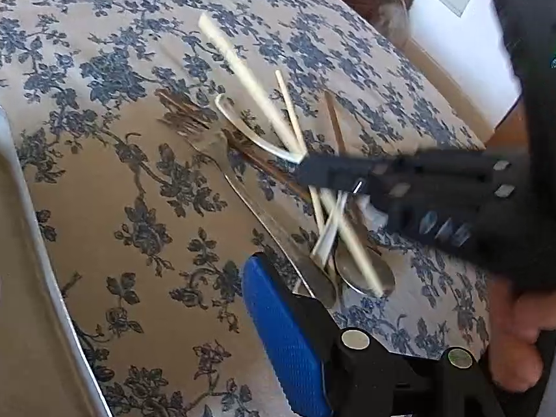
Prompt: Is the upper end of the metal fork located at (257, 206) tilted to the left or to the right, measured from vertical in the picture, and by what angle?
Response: Left by 38 degrees

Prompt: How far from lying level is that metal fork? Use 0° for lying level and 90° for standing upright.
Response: 0 degrees

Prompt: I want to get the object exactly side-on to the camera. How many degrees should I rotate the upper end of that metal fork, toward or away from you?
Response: Turn it toward me by 15 degrees

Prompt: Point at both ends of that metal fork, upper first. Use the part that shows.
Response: (177, 108) and (332, 306)

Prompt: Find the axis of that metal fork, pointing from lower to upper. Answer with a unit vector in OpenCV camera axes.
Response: (-0.62, -0.76, 0.20)

